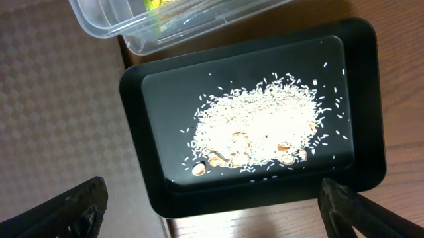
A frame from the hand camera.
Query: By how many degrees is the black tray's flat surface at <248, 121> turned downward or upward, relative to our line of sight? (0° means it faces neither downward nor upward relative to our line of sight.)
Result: 11 degrees downward
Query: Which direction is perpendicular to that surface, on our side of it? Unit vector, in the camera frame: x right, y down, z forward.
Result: x=-0.07, y=0.18, z=-0.98
